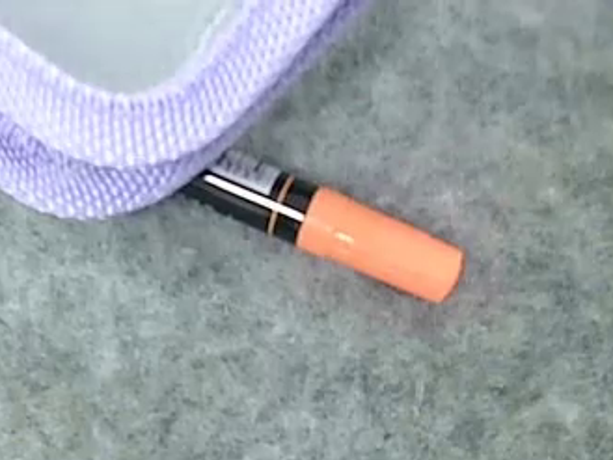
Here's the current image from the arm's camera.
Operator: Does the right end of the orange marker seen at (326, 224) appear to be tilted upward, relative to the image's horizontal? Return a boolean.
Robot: false
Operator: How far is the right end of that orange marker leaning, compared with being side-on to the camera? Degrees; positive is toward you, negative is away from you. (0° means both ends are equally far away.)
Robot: 12
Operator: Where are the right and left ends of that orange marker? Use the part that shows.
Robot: (456, 283) and (193, 162)
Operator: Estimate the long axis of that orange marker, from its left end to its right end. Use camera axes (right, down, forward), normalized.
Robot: x=0.89, y=0.40, z=-0.22
